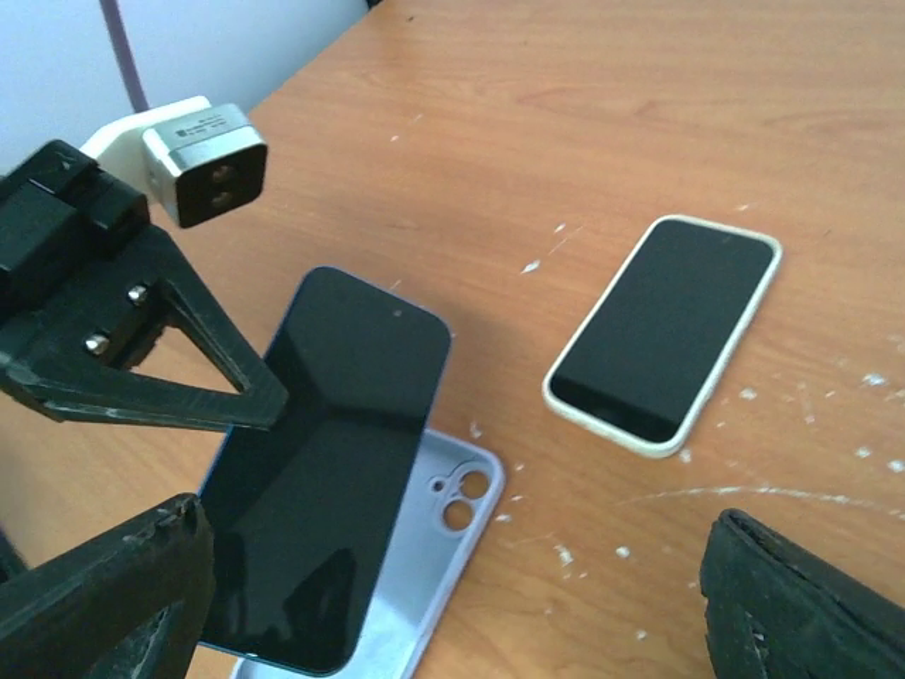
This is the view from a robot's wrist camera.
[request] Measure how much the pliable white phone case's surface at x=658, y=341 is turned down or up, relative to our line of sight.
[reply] up by 36 degrees
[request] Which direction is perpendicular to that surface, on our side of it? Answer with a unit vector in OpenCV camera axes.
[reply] x=-0.27, y=-0.59, z=-0.76
